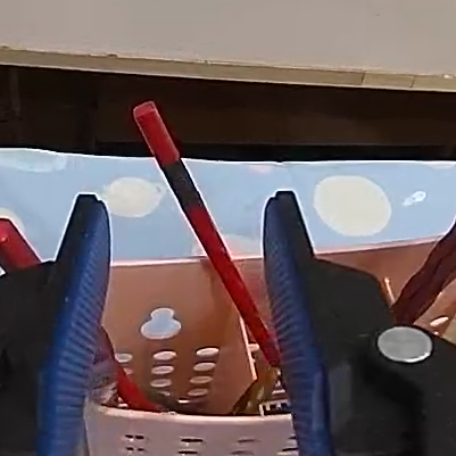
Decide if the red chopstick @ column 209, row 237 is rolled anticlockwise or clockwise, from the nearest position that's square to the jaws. anticlockwise
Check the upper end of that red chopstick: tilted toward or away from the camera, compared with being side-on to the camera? toward the camera
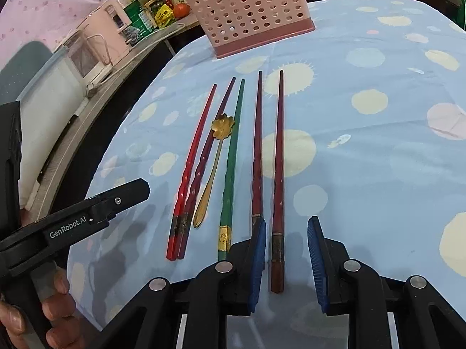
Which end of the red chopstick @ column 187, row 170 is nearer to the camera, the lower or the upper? the lower end
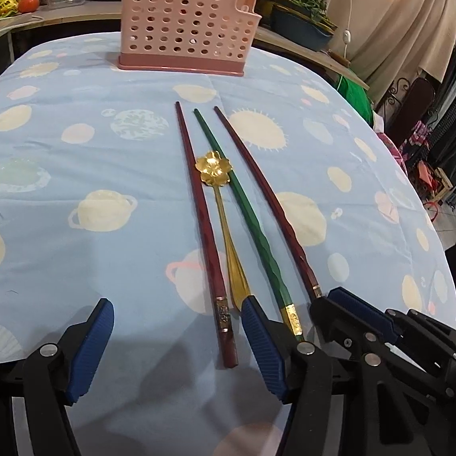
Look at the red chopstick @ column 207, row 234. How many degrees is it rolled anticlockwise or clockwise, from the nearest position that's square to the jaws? anticlockwise by 9 degrees
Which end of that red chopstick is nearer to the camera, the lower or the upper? the lower end
